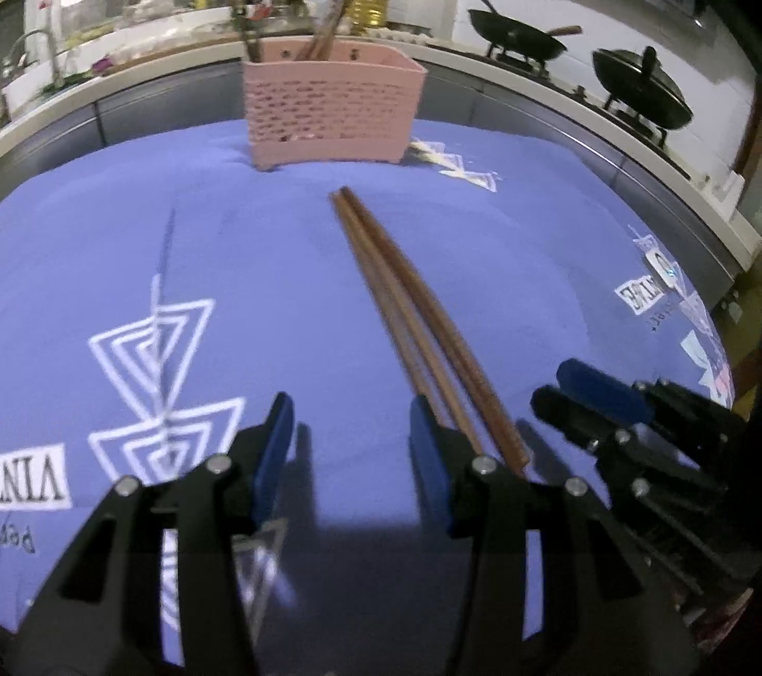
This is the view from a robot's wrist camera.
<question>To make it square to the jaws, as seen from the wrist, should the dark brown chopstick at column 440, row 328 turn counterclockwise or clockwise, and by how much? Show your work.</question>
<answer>Ends: upper column 341, row 188; lower column 526, row 474
Axis, lower to upper (right, down, forward): [-0.45, -0.80, 0.39]
Fingers: [-0.10, -0.29, 0.95]
Result: turn it 33° clockwise</answer>
